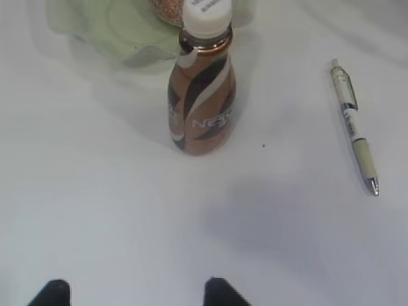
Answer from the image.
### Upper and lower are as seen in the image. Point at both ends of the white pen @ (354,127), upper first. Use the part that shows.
(334,59) and (375,196)

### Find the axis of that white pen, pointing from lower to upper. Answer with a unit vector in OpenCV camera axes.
[-0.13, -0.88, 0.46]

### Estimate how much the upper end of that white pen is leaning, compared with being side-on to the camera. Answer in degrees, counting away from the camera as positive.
27

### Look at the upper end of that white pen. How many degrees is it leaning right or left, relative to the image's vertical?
left by 16°

